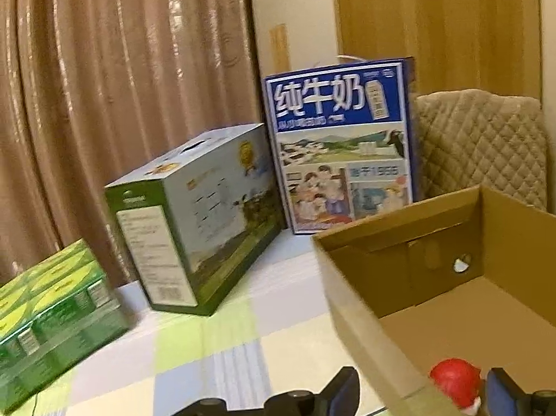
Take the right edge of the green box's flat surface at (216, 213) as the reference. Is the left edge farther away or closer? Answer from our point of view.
Closer.
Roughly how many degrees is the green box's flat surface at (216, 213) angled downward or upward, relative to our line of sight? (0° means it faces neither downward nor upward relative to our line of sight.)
Up by 4 deg.
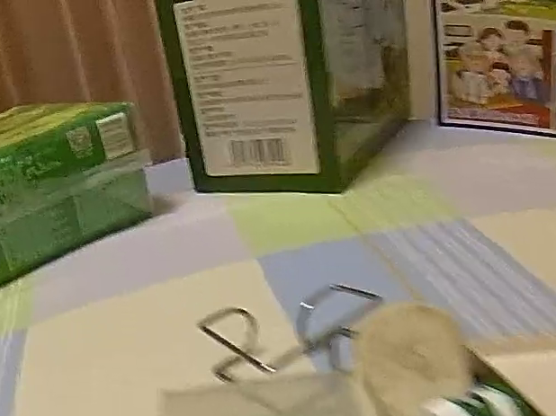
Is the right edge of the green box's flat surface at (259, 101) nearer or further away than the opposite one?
Nearer.
